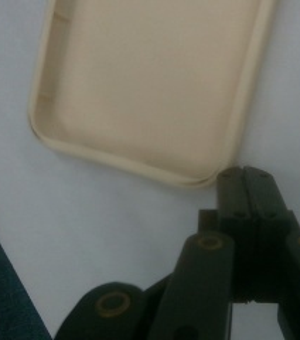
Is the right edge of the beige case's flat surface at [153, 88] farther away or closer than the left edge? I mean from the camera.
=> Closer.
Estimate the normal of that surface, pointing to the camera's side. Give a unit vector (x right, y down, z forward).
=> [-0.40, 0.04, -0.91]
